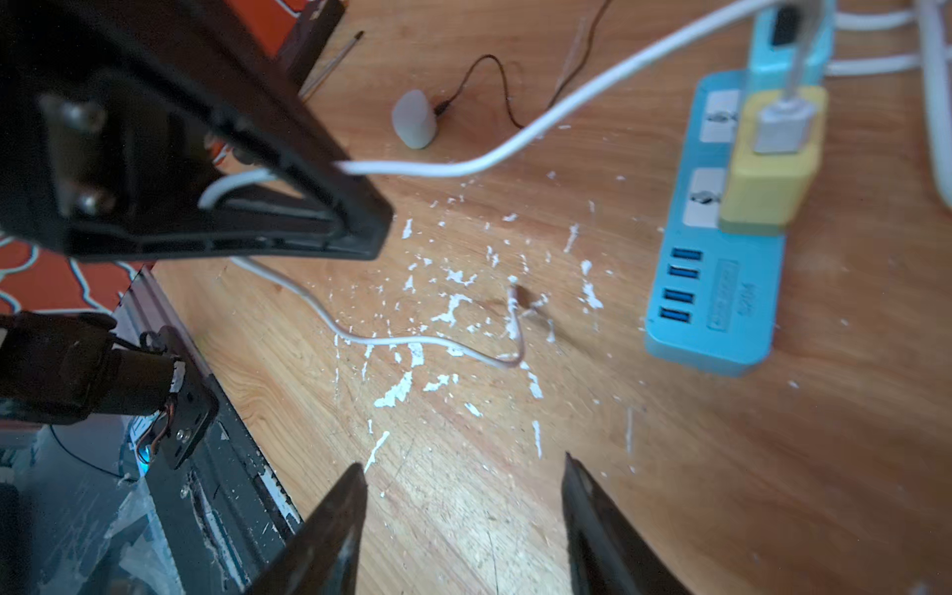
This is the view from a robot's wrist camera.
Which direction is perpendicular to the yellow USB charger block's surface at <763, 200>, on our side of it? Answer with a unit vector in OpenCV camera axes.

(-0.33, 0.91, -0.25)

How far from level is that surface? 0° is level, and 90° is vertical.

88 degrees

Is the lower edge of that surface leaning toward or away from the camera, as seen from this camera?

away

